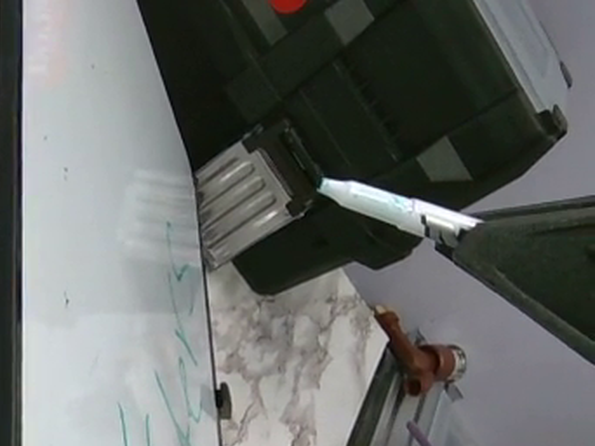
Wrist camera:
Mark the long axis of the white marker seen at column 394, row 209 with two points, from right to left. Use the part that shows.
column 472, row 236 and column 320, row 184
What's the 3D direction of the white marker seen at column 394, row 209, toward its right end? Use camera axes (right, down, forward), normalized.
(0.92, 0.36, 0.17)
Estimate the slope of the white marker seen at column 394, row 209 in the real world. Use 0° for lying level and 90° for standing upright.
30°.
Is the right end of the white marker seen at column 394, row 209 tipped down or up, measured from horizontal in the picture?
Down.
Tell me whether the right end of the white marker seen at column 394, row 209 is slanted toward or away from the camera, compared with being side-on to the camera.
Away.
